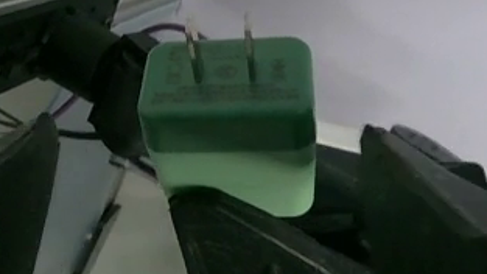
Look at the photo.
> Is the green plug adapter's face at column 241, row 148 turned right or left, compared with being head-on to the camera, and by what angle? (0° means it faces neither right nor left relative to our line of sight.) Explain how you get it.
Normal (right, down, forward): (-0.03, 0.77, -0.64)
Result: left by 3°
